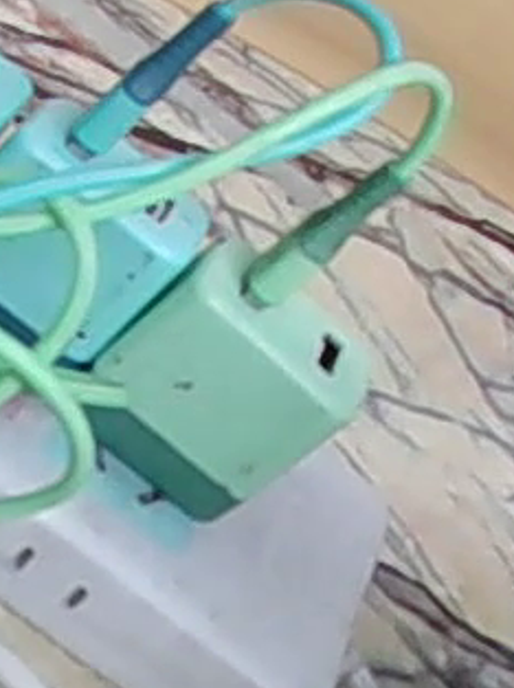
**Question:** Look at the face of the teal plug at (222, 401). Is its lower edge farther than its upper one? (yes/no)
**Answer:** Yes.

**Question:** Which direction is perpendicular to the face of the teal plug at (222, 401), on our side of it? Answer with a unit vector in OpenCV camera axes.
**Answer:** [-0.26, 0.50, -0.82]

